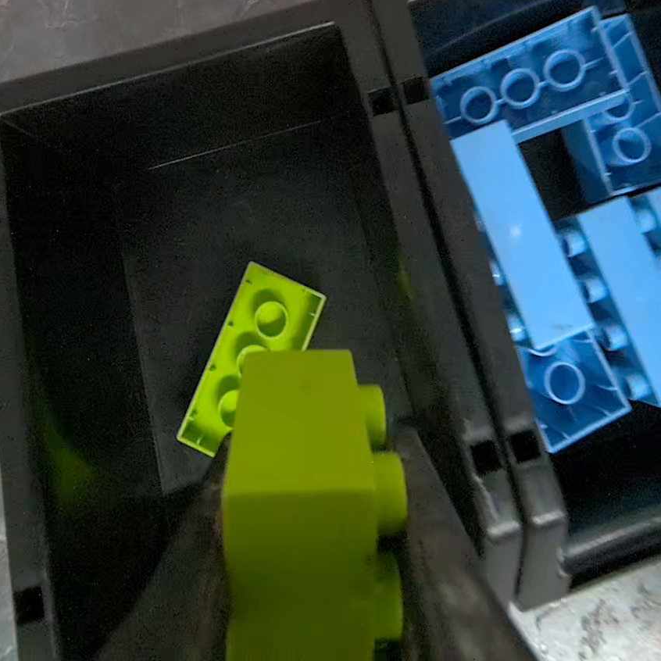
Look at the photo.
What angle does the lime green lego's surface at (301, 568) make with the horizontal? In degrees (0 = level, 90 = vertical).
24°
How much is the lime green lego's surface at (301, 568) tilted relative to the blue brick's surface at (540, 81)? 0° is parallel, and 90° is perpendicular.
16°
